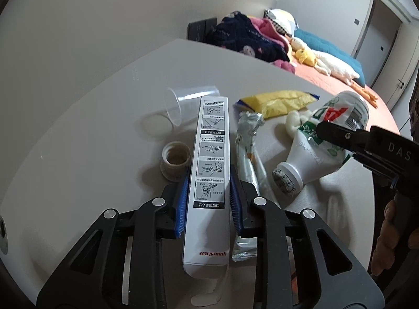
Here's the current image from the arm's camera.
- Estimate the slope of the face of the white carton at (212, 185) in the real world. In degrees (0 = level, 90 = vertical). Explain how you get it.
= Normal (right, down, forward): x=0.07, y=-0.50, z=-0.87
Up: x=0.10, y=-0.52, z=-0.85
Result: 3°
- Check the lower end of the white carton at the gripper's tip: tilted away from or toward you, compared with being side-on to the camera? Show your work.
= Ends: lower (203, 278); upper (216, 96)
Axis, upper to lower (right, down, forward): x=-0.07, y=0.86, z=-0.50
Result: toward
